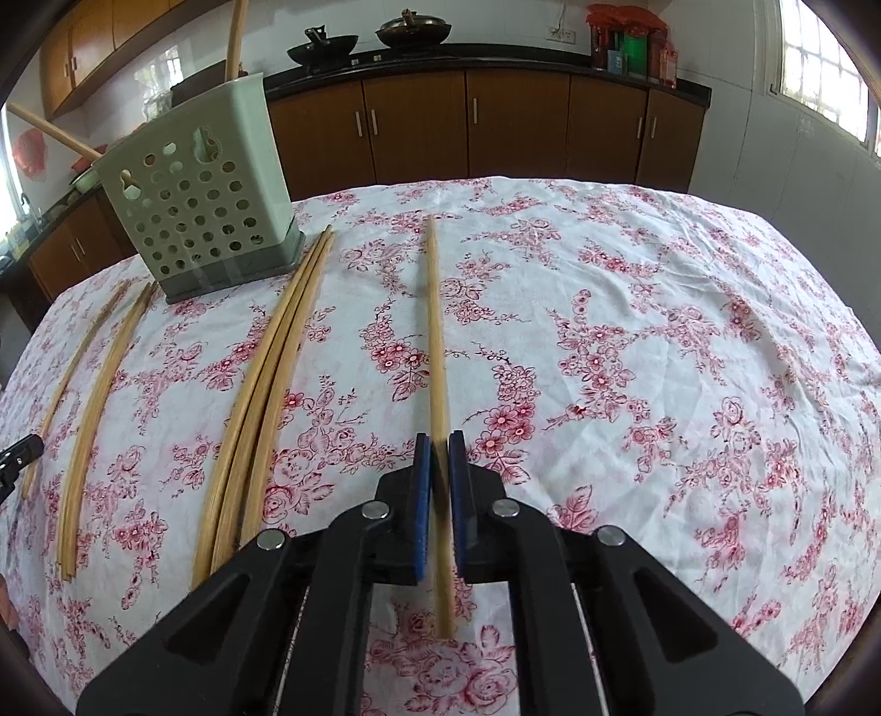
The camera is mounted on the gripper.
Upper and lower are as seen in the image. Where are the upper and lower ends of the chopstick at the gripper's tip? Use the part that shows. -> (432, 216) and (447, 638)
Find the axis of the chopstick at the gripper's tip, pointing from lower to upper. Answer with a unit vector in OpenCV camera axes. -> x=-0.03, y=-0.75, z=0.66
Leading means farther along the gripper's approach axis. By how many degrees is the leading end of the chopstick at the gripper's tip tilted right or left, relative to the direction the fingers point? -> Left by 2 deg
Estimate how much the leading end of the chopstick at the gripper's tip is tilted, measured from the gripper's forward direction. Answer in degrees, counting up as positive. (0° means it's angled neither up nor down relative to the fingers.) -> 34
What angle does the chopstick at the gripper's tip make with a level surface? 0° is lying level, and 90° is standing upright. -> 1 deg
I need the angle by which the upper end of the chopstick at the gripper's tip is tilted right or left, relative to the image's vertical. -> Left by 2 deg
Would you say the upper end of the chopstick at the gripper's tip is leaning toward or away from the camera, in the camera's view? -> Away from the camera
